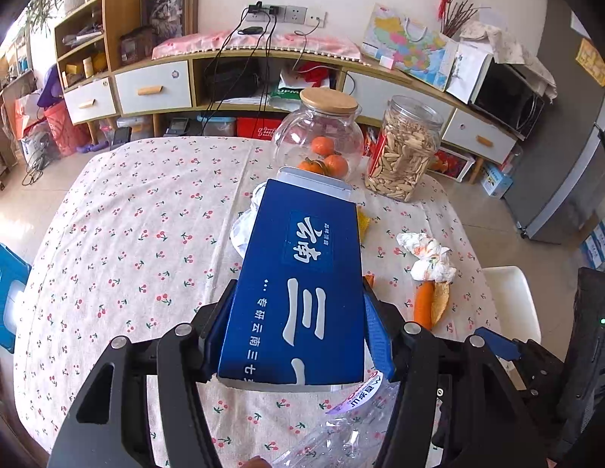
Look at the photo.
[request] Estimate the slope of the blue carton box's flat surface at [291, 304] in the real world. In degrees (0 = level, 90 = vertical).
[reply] 8°
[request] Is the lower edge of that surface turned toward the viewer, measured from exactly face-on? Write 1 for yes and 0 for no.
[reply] 1
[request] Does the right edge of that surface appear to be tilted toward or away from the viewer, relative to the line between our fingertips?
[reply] away from the viewer
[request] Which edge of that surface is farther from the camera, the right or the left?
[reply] the right edge
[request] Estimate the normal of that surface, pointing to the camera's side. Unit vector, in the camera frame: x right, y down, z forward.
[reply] (0.26, -0.61, -0.75)
